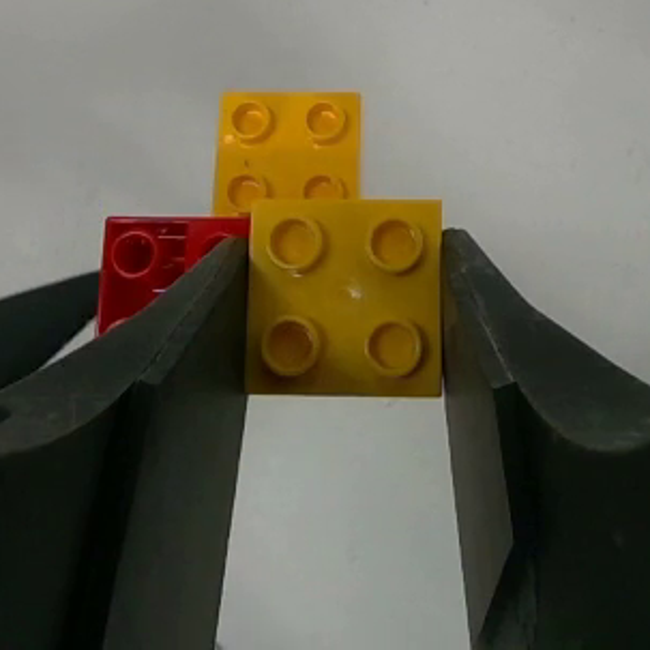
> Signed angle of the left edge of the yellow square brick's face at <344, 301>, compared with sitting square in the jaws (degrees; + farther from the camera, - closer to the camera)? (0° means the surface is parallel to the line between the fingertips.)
3
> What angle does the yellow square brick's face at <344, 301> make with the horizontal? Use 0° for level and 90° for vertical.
29 degrees
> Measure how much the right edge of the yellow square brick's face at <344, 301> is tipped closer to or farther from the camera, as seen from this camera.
closer to the camera by 5 degrees
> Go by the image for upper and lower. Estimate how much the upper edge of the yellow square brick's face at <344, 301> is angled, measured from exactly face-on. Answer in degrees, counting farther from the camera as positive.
6
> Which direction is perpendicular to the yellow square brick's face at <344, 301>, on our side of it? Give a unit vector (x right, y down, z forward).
x=-0.12, y=-0.07, z=-0.99
